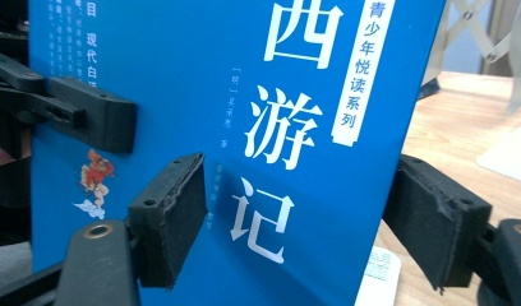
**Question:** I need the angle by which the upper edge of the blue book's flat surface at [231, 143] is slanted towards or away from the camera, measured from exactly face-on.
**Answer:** 10 degrees towards

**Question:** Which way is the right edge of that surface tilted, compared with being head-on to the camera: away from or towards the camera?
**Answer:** towards

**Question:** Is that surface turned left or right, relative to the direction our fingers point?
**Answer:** left

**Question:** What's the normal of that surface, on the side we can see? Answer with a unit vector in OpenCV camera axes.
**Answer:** x=-0.43, y=0.17, z=-0.89

